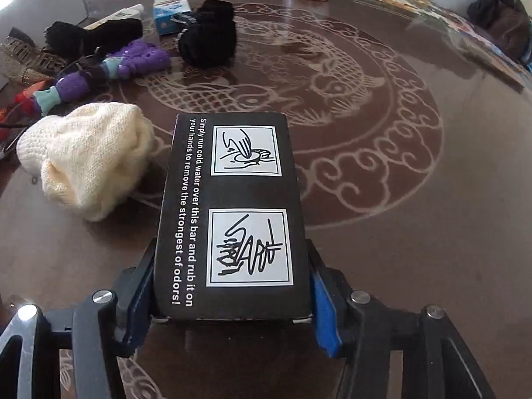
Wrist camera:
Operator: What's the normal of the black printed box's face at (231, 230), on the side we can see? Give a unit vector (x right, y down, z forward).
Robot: x=0.10, y=-0.49, z=-0.86
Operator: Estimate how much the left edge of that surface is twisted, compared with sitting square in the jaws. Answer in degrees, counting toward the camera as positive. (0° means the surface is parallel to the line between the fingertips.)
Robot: -1
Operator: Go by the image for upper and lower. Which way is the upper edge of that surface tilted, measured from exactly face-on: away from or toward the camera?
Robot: Away.
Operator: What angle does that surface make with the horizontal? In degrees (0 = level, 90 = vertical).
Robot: 1 degree.
